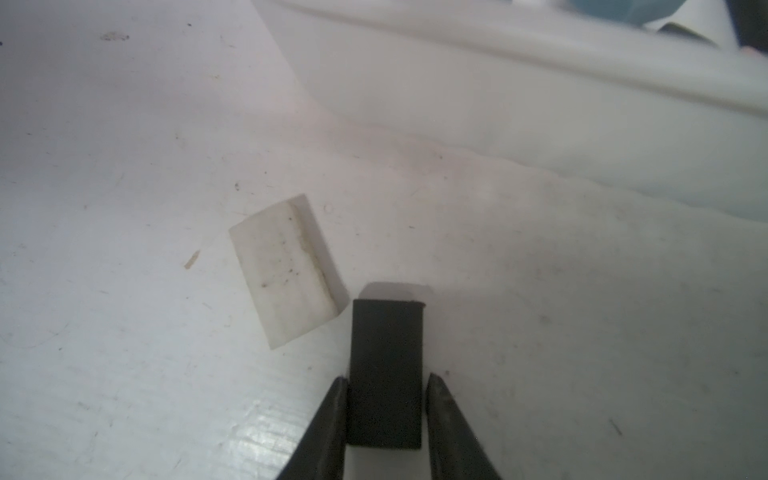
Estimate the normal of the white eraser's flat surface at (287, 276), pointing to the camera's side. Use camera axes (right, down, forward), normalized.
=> (0.01, -0.12, -0.99)
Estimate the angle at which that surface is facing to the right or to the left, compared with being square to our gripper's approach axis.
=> right by 1°
